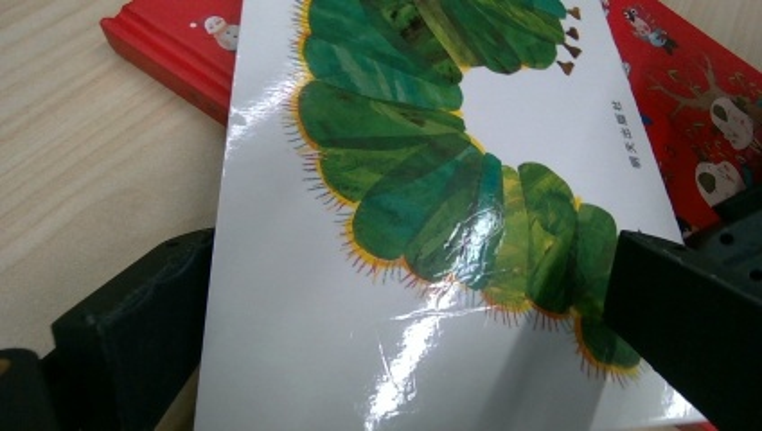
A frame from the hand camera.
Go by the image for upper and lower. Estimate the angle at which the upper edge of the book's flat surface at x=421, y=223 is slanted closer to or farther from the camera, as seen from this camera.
Farther by 20 deg
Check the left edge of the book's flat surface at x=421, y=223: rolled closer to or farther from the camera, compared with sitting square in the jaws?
Closer
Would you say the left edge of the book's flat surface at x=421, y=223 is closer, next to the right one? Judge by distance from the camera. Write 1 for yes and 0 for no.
1
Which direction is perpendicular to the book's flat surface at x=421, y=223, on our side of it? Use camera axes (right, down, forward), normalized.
x=0.28, y=-0.34, z=-0.90
